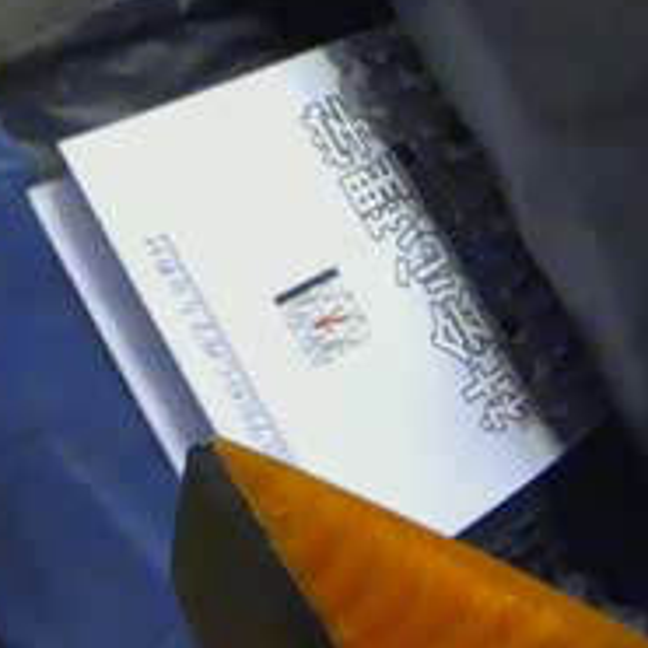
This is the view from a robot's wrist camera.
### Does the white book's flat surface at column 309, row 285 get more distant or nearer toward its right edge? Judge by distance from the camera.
more distant

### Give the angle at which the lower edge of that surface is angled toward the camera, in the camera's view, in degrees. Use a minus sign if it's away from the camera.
13

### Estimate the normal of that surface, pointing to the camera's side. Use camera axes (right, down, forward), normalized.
(0.49, -0.16, -0.86)

